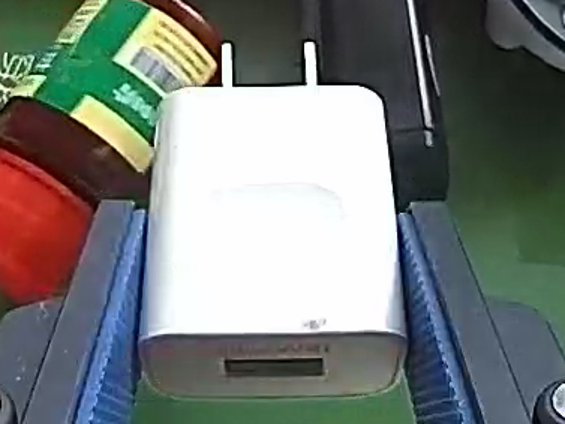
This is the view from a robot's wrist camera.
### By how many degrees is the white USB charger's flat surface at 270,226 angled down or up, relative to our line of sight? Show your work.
Normal (right, down, forward): [-0.02, -0.54, -0.84]
Result: up by 32 degrees

